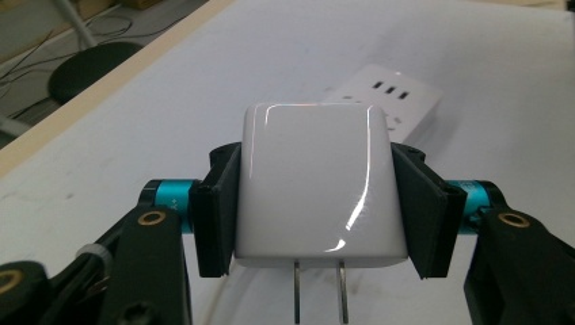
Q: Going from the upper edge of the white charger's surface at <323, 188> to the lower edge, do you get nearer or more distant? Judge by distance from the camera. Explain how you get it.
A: Normal (right, down, forward): [-0.05, -0.43, -0.90]
Result: Nearer.
